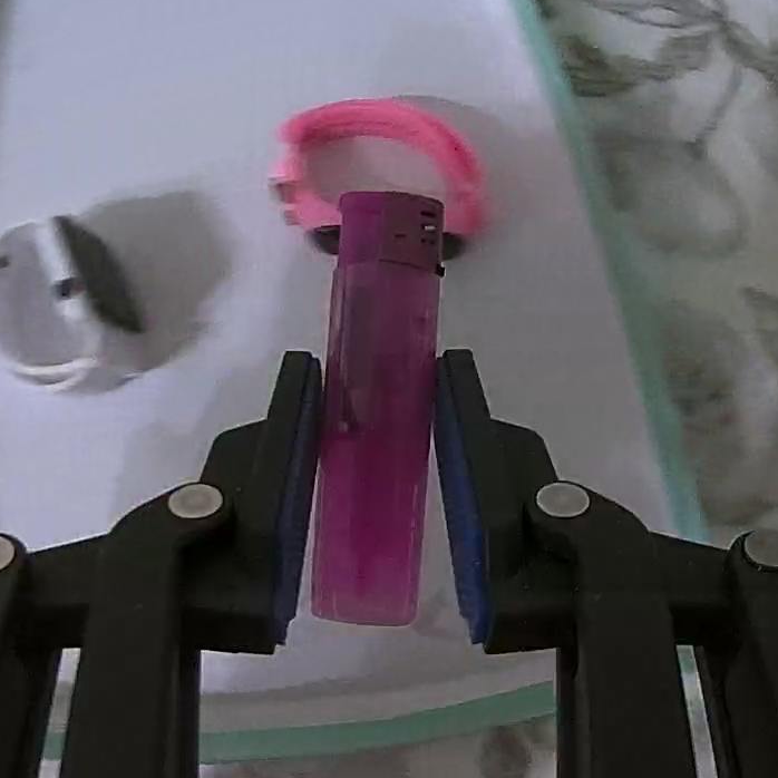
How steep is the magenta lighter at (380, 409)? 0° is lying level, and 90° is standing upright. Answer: 8 deg
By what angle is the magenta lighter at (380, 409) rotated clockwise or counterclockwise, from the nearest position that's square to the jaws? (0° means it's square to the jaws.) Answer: CW by 5 deg
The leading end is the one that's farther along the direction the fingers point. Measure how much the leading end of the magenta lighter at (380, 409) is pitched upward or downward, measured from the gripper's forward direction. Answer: up by 58 deg
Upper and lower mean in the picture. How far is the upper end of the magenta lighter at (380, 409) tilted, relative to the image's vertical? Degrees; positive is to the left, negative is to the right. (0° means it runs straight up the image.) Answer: -4
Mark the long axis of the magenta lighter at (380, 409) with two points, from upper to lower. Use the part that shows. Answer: (395, 191) and (364, 626)
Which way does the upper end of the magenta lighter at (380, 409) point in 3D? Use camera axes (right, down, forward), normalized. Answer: x=0.06, y=-1.00, z=0.02
